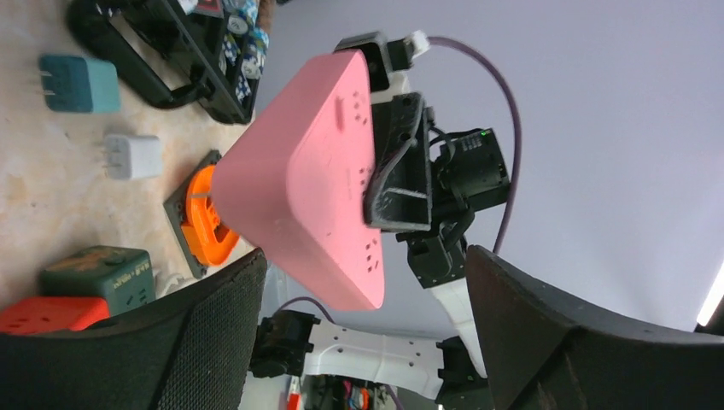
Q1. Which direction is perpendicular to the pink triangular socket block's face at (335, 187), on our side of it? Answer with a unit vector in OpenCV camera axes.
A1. x=0.95, y=-0.04, z=-0.32

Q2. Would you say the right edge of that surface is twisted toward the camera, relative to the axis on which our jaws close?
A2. no

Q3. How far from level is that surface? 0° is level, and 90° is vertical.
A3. 14 degrees

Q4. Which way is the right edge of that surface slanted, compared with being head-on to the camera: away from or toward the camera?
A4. away from the camera

